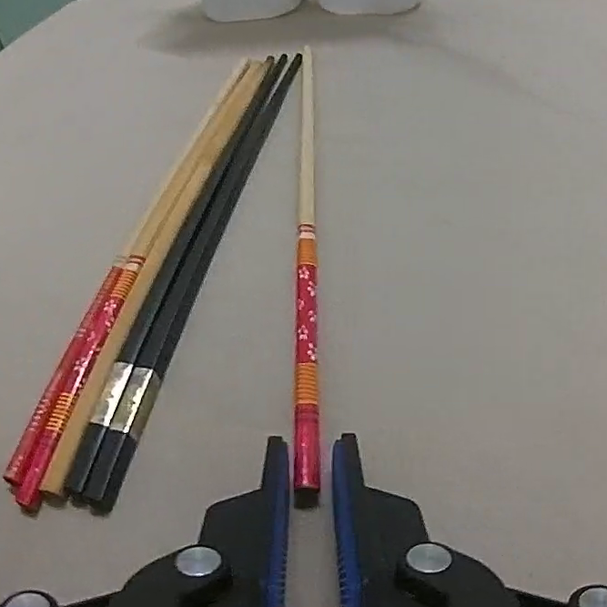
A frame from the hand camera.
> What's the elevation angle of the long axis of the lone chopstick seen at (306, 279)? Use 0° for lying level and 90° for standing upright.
1°
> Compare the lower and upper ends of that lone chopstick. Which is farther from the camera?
the upper end
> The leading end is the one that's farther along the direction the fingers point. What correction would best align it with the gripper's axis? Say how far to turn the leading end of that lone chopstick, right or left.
0°
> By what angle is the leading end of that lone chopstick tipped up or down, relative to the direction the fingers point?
34° up
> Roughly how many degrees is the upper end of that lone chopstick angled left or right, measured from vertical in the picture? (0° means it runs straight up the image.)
0°
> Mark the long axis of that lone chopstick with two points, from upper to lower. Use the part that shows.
(307, 52) and (305, 507)
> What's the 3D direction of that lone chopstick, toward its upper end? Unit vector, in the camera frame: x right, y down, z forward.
x=0.01, y=-0.74, z=0.67
